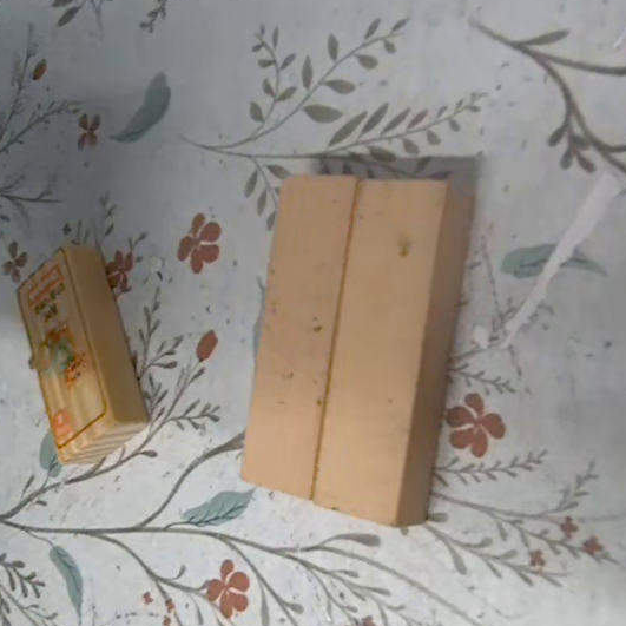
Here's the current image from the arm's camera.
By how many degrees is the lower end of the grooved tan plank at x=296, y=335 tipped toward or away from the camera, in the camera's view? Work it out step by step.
Ends: lower x=278, y=494; upper x=315, y=170
Axis, upper to lower (right, down, forward): (-0.13, 0.99, -0.08)
Result: toward by 3 deg

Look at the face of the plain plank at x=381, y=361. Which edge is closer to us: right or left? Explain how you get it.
Normal (right, down, forward): (-0.60, -0.14, -0.79)
Result: right

